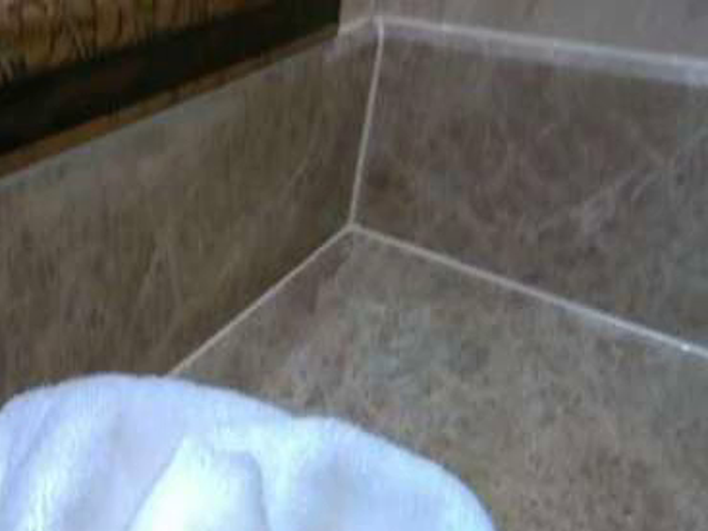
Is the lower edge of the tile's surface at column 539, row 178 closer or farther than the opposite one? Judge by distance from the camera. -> farther
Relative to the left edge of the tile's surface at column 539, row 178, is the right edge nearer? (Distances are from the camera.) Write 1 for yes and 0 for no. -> 1
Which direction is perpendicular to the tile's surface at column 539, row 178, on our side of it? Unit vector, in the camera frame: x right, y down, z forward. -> (-0.37, 0.23, -0.90)
